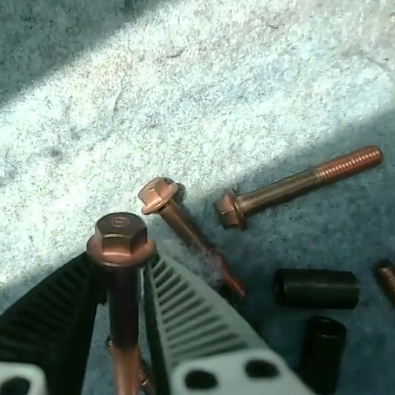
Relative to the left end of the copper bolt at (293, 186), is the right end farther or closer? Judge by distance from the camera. farther
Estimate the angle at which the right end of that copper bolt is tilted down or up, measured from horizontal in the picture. up by 21°
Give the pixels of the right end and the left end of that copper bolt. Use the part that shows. (381, 152) and (218, 215)
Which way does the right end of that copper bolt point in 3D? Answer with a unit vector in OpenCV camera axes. [0.92, -0.36, 0.13]
